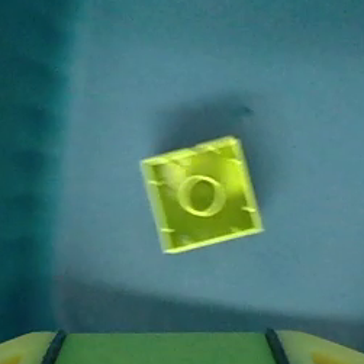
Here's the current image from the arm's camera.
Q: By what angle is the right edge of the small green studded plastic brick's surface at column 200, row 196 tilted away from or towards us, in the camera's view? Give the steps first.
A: Normal (right, down, forward): [-0.10, 0.08, -0.99]
Result: 4° towards.
